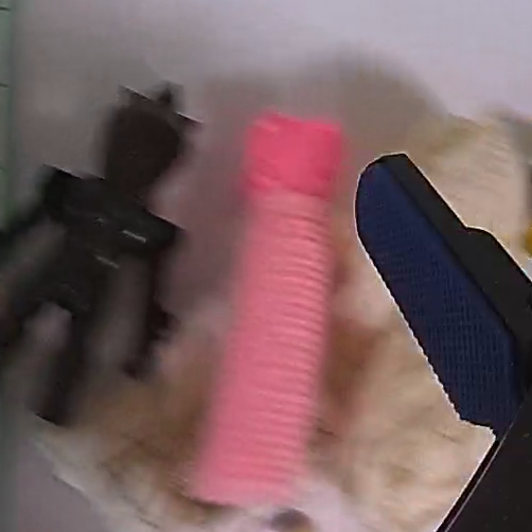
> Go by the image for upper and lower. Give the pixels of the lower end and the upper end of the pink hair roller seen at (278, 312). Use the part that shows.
(246, 506) and (295, 113)
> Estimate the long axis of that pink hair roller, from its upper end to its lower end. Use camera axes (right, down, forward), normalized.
(-0.08, 0.92, -0.39)
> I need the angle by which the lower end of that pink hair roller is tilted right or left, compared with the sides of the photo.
Left by 7°.
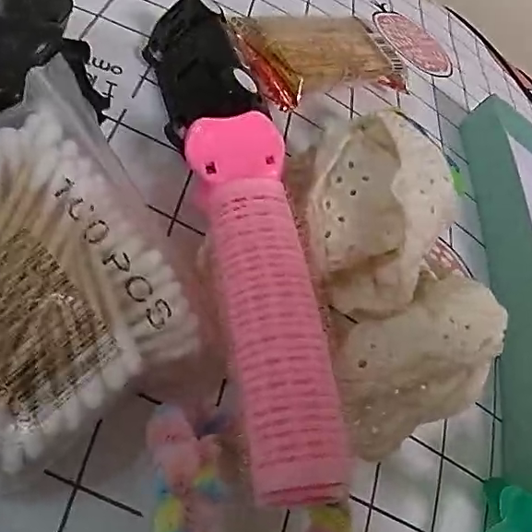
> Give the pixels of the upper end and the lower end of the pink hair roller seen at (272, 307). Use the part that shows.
(223, 113) and (306, 506)
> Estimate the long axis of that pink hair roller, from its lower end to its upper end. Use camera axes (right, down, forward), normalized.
(-0.18, -0.82, 0.55)
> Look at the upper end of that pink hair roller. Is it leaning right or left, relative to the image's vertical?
Left.
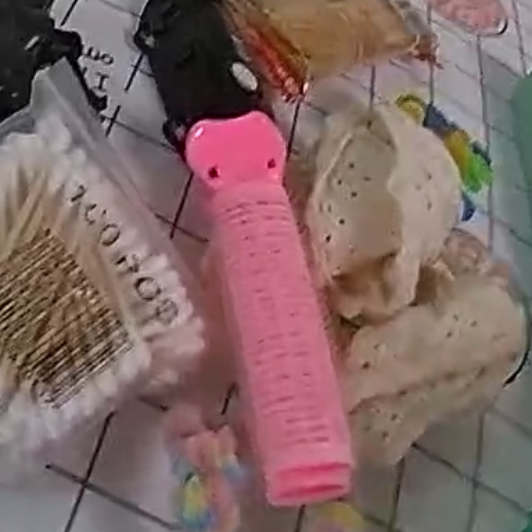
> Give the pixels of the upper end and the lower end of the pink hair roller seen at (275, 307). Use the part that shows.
(223, 115) and (314, 503)
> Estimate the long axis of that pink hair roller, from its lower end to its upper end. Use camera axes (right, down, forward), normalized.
(-0.18, -0.78, 0.60)
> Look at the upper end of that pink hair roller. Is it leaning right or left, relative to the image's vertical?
Left.
